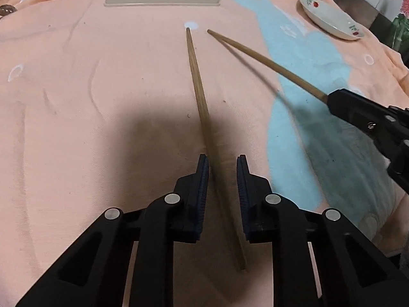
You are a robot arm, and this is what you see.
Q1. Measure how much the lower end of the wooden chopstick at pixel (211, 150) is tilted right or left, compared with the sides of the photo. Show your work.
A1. Ends: lower (242, 270); upper (186, 27)
Result: Right by 13 degrees

